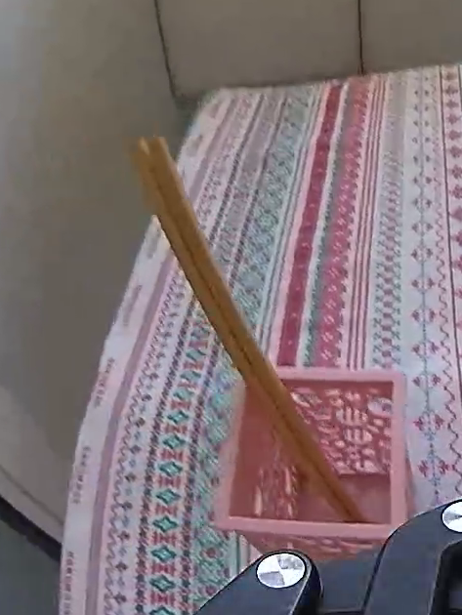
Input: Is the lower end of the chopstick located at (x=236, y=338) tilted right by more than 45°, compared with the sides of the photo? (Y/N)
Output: N
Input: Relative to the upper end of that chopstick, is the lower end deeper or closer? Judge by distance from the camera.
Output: deeper
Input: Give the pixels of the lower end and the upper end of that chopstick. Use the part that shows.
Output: (x=357, y=524) and (x=143, y=138)
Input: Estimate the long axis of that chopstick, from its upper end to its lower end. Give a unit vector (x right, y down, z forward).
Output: [0.48, 0.86, 0.16]
